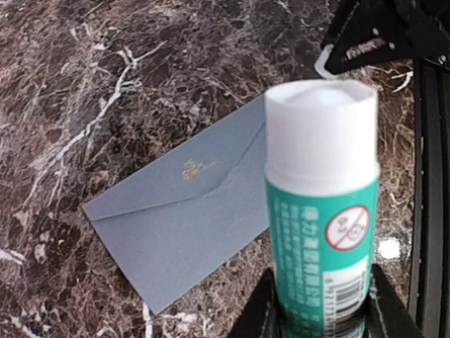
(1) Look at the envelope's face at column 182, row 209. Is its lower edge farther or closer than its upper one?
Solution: Closer
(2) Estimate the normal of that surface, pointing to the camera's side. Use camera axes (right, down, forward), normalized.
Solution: x=0.09, y=-0.37, z=-0.93
